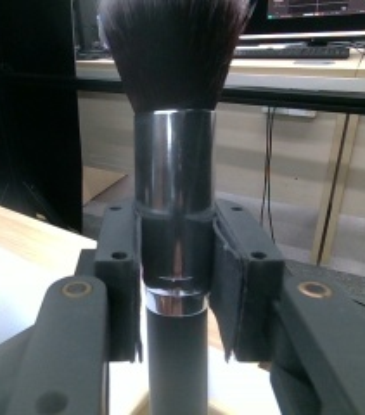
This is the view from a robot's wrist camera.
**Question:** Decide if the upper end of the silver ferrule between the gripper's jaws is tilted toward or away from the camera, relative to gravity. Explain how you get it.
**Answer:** Ends: upper [170, 111]; lower [176, 315]
Axis, lower to upper (right, down, forward): [-0.03, -0.99, -0.14]
Up: [-0.05, -0.86, -0.51]
Result: away from the camera

